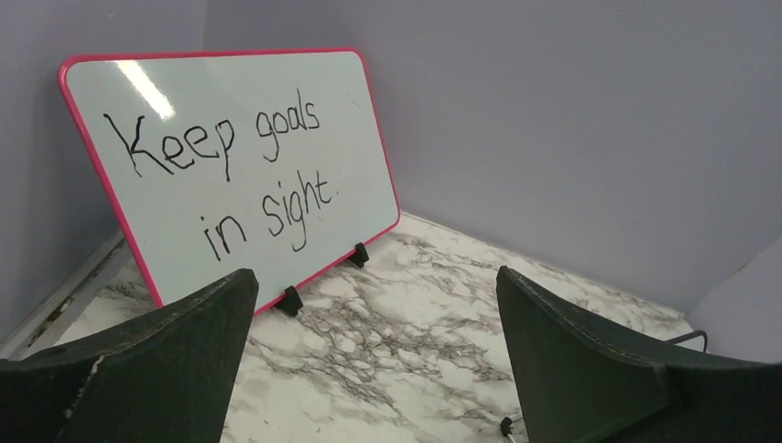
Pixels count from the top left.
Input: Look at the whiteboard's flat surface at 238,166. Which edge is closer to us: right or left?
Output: left
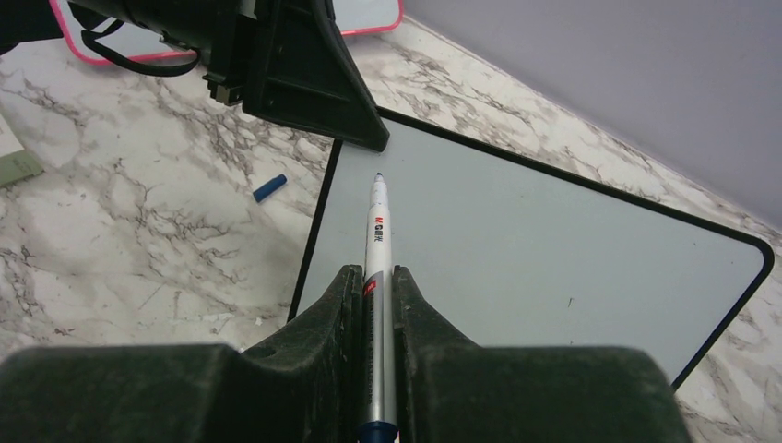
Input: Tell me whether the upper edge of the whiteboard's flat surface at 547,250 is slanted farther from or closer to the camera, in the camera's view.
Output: closer
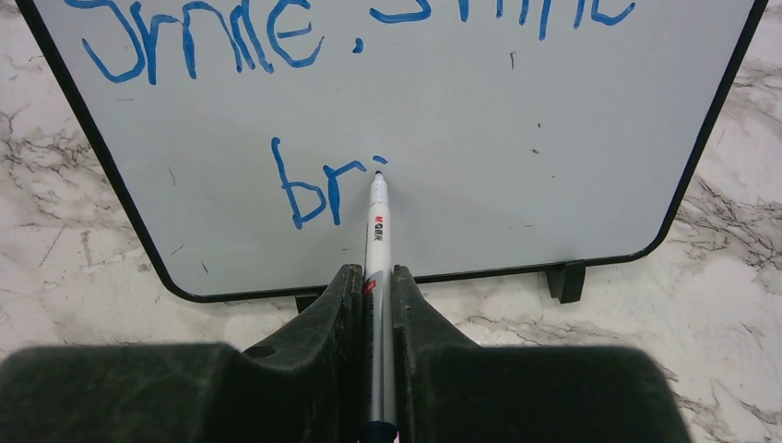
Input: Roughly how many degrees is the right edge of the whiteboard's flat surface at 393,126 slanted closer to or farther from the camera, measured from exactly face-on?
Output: 4 degrees farther
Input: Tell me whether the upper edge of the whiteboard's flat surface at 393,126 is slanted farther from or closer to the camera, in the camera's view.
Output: closer
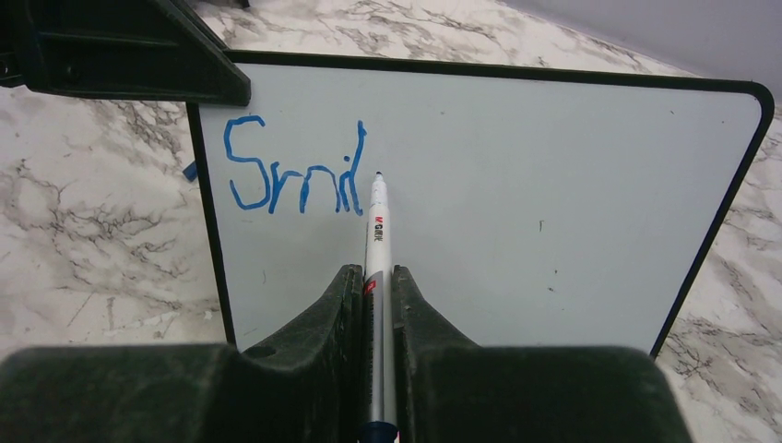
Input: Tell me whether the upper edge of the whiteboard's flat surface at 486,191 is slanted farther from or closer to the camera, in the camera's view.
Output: closer
